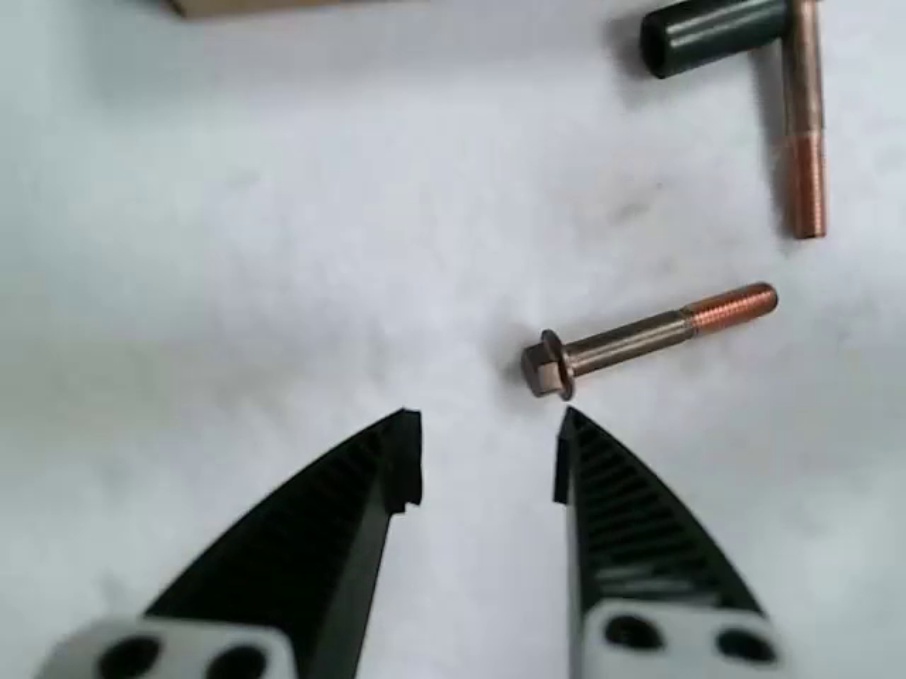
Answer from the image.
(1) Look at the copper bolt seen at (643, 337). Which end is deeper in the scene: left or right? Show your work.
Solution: Ends: right (776, 292); left (525, 377)
Axis, left to right (right, down, forward): (0.94, -0.31, 0.14)
Result: the right end
